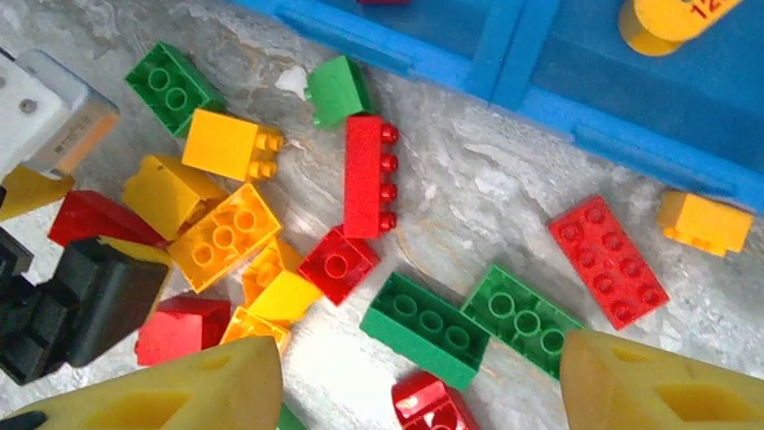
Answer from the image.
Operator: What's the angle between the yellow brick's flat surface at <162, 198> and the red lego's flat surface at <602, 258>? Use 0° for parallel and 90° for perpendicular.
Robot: 2 degrees
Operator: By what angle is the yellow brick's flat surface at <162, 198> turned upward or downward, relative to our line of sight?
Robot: downward by 3 degrees
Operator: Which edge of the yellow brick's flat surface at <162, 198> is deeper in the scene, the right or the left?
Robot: the left edge
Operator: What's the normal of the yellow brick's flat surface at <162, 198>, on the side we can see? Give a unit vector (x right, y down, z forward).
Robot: (-0.20, 0.09, -0.98)
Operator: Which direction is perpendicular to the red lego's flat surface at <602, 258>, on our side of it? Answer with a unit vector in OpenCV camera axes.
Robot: (-0.20, 0.05, -0.98)
